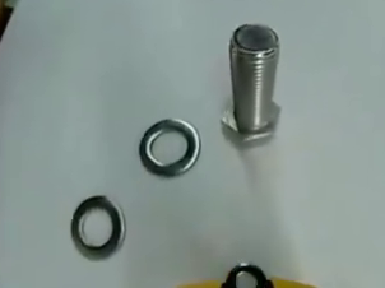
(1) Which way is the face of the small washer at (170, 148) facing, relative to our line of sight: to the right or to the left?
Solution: Left.
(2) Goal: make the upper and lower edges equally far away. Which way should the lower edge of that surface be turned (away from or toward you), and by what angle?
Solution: Turn it away from me by 25°.
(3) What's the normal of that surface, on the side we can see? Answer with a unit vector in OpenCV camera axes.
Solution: (-0.18, -0.43, -0.88)
